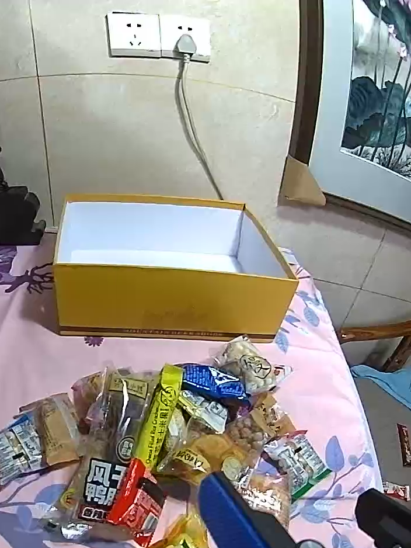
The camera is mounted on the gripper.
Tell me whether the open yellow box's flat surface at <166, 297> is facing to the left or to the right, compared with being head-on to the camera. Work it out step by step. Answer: Normal (right, down, forward): (0.19, 0.59, -0.78)
Result: Right
